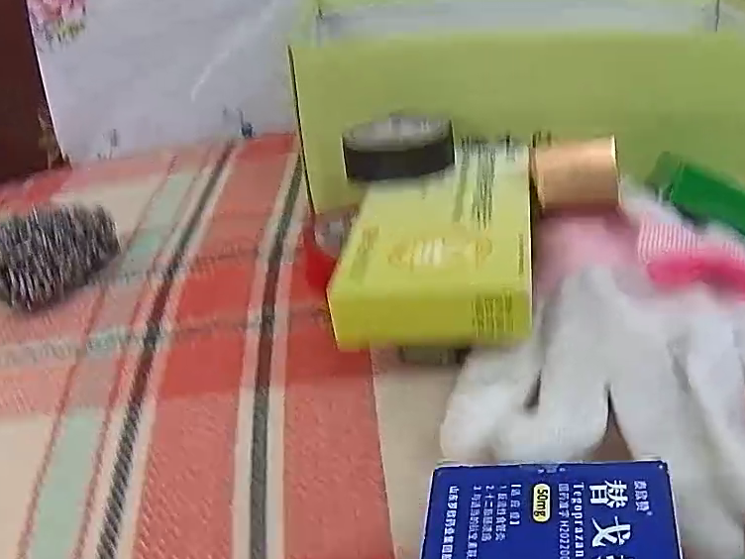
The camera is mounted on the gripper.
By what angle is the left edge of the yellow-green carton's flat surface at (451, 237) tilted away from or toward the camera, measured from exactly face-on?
7° away
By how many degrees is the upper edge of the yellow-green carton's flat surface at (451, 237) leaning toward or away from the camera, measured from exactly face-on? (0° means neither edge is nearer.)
61° away
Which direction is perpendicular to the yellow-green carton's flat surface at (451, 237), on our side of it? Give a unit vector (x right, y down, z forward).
x=-0.13, y=-0.85, z=-0.52
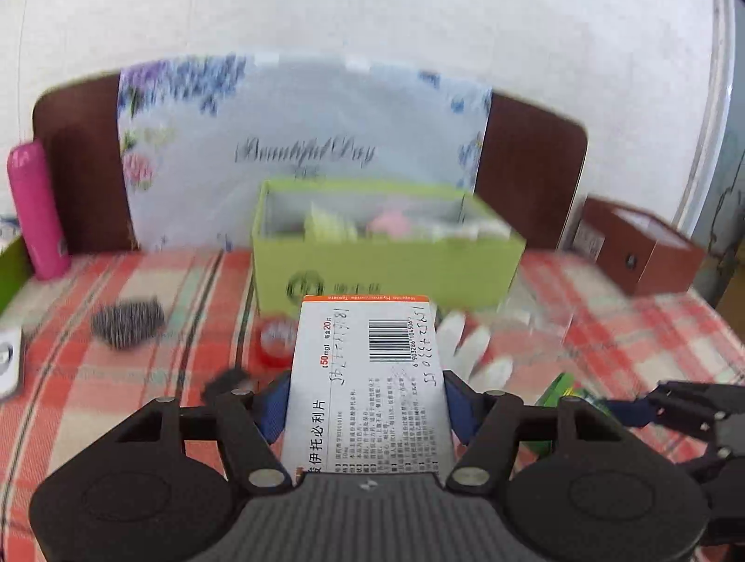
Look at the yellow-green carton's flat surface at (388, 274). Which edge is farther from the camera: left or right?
right
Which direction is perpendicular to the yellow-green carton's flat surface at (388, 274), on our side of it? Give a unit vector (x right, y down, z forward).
x=0.20, y=0.59, z=-0.78
